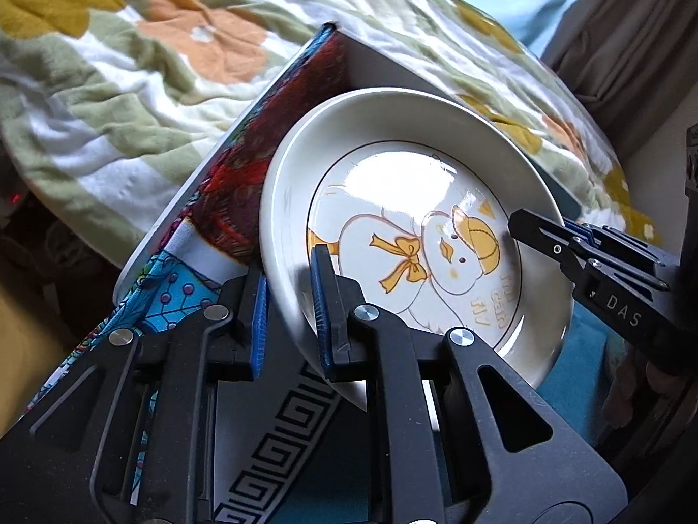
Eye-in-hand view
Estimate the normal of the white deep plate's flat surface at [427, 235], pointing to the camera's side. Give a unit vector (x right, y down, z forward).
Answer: (0.32, -0.28, -0.90)
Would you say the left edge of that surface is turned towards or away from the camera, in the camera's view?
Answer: towards the camera
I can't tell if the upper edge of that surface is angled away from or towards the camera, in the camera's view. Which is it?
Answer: away from the camera
